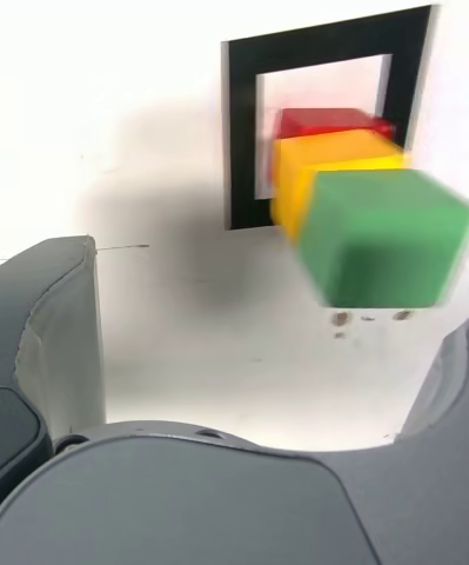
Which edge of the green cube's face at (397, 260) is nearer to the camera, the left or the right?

the left edge

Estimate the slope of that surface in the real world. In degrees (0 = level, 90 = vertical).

5 degrees

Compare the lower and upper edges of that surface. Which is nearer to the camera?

the upper edge

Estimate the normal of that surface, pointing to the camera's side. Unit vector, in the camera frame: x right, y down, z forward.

x=0.11, y=0.49, z=-0.87

